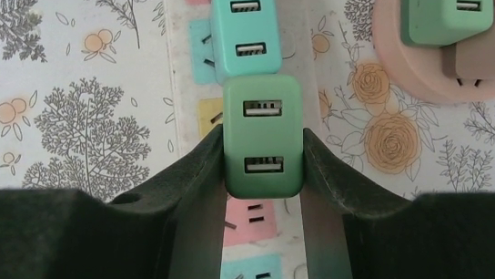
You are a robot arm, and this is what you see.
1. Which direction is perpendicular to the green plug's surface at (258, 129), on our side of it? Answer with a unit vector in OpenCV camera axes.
[-0.12, 0.04, -0.99]
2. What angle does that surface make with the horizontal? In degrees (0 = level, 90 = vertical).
14°
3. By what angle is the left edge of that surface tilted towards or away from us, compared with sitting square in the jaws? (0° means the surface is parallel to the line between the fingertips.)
Away by 3°
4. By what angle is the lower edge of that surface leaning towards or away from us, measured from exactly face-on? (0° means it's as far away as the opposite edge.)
Away by 1°
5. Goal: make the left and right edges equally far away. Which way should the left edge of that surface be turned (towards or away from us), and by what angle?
Turn it towards us by 5°
